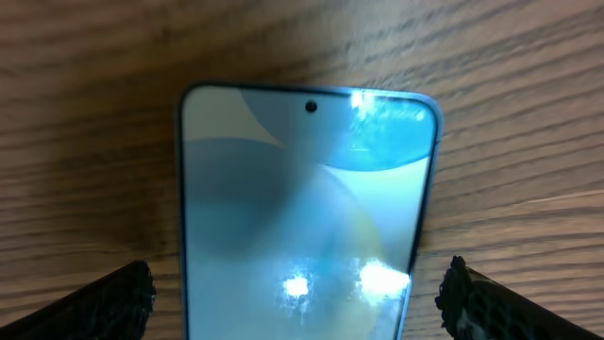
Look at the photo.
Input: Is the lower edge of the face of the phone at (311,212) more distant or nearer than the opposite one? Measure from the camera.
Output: More distant
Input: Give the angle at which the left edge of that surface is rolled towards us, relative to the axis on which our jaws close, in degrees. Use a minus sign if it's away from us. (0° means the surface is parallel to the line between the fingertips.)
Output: 1
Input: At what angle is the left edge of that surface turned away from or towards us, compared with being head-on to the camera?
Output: Towards by 3°
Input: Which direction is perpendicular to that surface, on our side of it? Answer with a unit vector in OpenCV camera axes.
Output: x=0.02, y=0.27, z=-0.96
